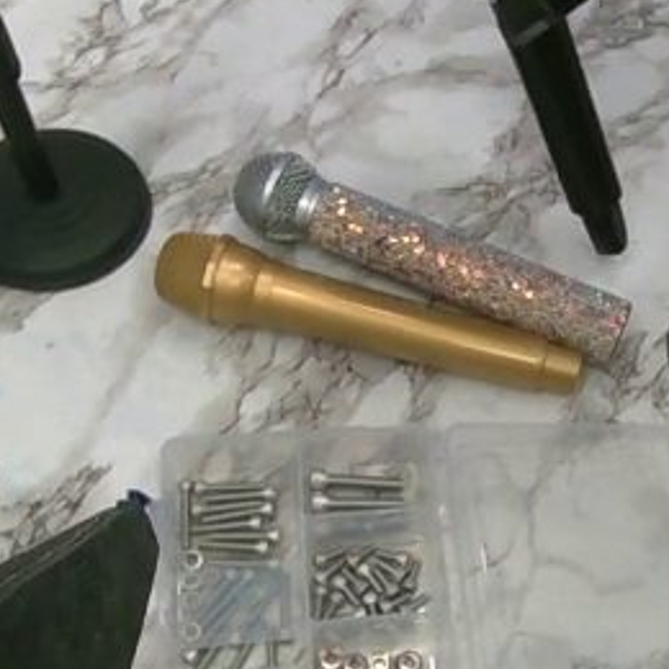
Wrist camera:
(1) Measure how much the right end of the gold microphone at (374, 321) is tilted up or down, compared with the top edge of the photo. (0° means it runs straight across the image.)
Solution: Down by 15 deg.
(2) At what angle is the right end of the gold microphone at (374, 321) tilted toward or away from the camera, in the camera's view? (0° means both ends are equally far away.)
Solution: Toward by 2 deg.
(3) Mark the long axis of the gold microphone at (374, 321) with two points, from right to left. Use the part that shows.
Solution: (580, 376) and (156, 264)
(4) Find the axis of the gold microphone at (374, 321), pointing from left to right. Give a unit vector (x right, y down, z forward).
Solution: (0.97, 0.25, -0.07)
